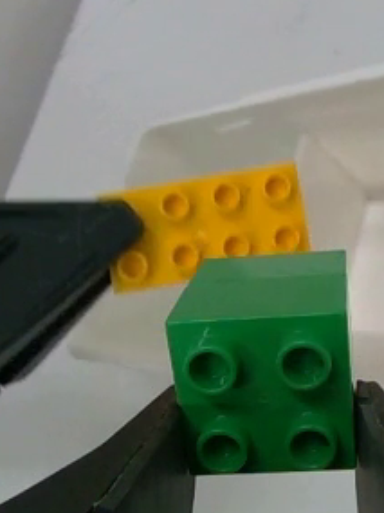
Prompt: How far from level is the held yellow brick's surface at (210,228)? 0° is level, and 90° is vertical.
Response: 53°

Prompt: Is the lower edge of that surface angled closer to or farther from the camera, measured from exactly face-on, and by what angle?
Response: Closer to the camera by 4°

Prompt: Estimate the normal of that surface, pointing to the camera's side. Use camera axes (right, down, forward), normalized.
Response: (-0.02, -0.04, -1.00)

